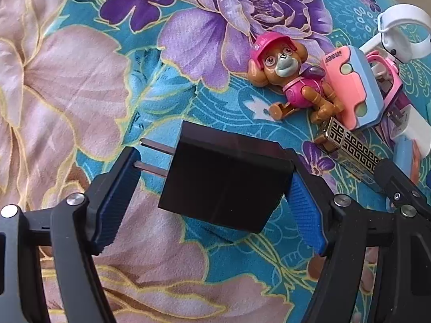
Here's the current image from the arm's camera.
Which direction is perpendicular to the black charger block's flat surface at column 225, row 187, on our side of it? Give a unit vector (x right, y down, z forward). [-0.03, 0.48, -0.88]
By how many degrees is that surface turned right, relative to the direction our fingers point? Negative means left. -4
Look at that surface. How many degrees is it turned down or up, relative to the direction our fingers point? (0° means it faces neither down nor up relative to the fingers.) up by 5°
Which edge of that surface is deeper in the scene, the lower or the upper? lower
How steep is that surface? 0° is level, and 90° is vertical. 43°
